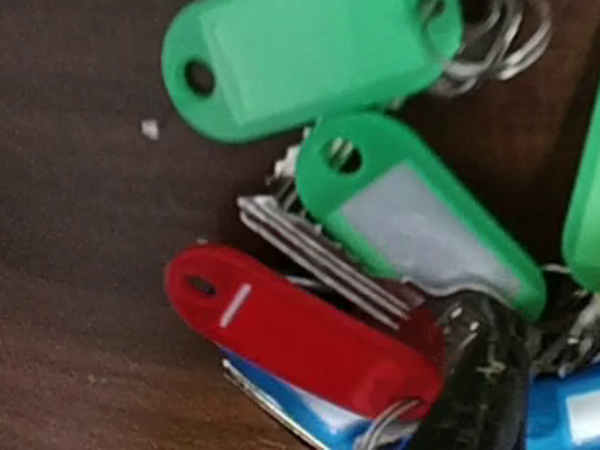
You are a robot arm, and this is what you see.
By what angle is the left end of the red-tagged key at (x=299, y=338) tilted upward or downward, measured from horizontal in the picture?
up by 28 degrees

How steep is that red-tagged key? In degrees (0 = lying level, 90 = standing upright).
7 degrees

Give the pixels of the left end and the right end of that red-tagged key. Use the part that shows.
(x=170, y=261) and (x=434, y=403)

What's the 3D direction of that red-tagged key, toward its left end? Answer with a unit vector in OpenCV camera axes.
[-0.87, -0.47, 0.13]

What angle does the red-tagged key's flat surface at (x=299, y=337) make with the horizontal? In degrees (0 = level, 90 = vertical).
7 degrees

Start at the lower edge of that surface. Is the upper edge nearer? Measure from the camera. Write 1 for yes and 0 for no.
1

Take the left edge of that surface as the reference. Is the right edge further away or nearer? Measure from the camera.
nearer

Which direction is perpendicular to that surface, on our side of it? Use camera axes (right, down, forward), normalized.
[-0.35, 0.41, -0.84]

